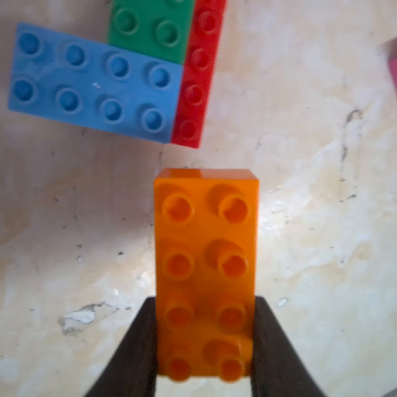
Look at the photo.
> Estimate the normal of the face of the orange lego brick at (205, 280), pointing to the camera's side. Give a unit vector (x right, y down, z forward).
(-0.01, 0.19, -0.98)
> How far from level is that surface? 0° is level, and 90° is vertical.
9 degrees
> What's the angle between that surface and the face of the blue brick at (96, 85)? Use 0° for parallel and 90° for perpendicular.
9 degrees
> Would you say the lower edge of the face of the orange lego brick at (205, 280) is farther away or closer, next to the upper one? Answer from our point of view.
Farther away
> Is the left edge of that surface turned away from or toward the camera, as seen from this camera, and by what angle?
1 degree toward
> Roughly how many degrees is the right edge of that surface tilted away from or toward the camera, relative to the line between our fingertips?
1 degree away
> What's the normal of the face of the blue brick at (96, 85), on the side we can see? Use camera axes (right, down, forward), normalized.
(0.15, 0.23, -0.96)
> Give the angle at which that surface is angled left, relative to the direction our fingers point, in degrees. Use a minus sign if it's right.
-10
